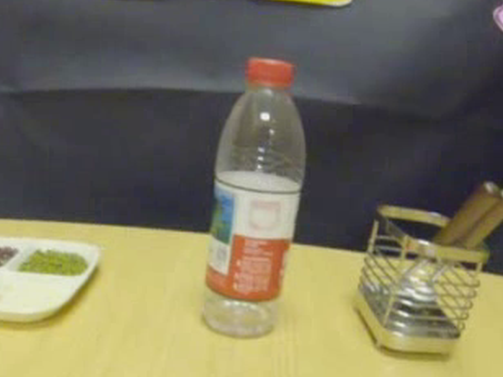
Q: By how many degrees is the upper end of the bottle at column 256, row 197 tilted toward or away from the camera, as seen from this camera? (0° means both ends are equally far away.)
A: toward by 8 degrees
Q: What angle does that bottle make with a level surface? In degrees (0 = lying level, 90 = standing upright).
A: 85 degrees
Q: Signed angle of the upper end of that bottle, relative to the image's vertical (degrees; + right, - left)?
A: 7
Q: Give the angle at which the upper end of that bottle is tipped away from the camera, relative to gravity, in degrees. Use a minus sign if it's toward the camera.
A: 5
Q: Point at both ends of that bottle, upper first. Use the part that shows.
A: column 268, row 59 and column 234, row 336
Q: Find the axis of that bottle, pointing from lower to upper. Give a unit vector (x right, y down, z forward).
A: x=0.12, y=-0.99, z=-0.11
